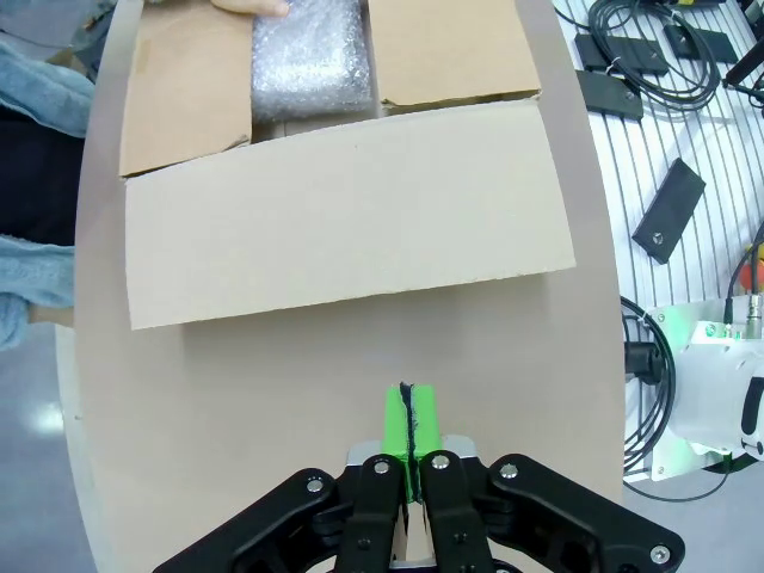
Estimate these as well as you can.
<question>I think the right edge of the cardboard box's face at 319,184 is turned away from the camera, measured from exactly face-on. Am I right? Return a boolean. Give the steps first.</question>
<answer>Normal (right, down, forward): x=-0.11, y=-0.13, z=-0.99
Result: False</answer>
